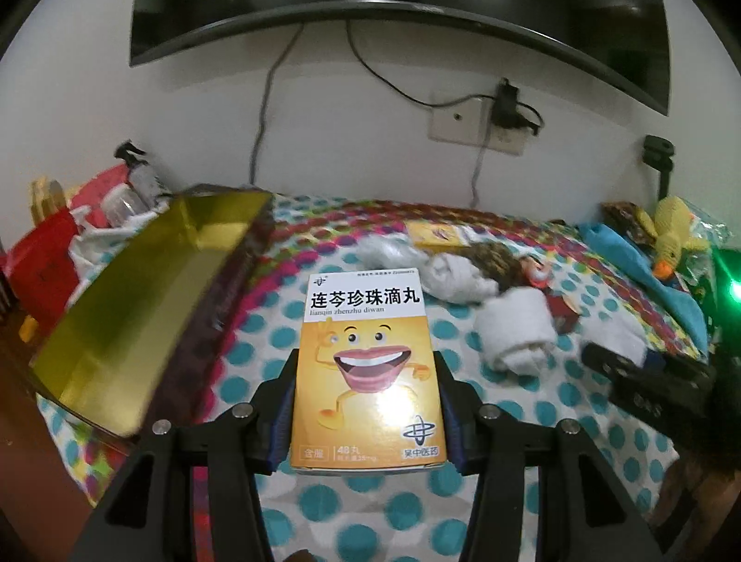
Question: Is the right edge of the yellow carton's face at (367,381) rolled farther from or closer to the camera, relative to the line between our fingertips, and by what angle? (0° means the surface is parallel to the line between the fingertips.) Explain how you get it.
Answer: Normal (right, down, forward): x=-0.06, y=-0.61, z=-0.79
Line between the fingertips: x=1.00, y=0.01, z=0.03
Result: 5 degrees closer

